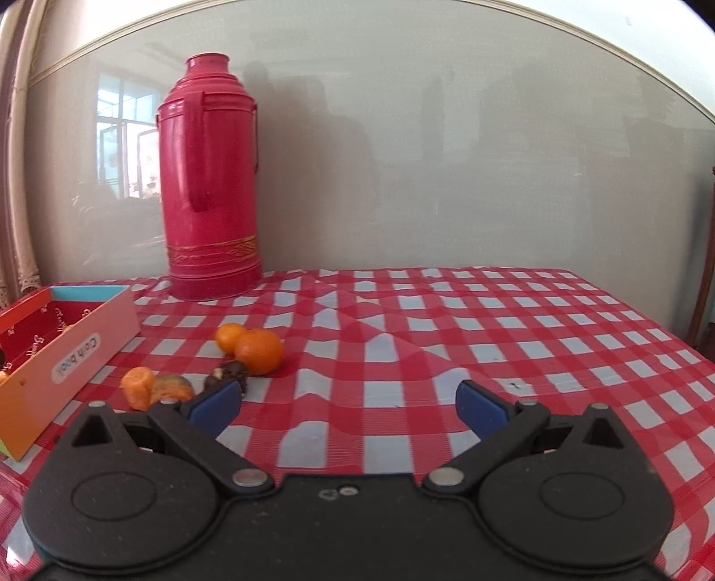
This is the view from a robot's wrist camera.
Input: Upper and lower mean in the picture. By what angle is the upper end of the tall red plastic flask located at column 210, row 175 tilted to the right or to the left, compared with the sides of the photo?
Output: To the right by 2 degrees
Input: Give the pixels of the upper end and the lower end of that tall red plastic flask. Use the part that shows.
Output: column 220, row 52 and column 213, row 299
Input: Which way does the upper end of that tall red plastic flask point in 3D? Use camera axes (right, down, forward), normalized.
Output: (0.09, -0.93, -0.35)
